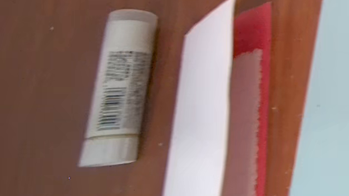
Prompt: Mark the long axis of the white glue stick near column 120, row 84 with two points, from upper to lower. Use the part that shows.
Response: column 134, row 9 and column 106, row 165

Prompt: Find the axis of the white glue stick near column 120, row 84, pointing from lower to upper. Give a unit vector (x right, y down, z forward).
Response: (0.05, -0.99, 0.15)

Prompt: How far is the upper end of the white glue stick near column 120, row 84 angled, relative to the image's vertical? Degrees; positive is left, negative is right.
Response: -10

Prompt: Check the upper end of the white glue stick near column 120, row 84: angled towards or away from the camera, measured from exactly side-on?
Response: Away

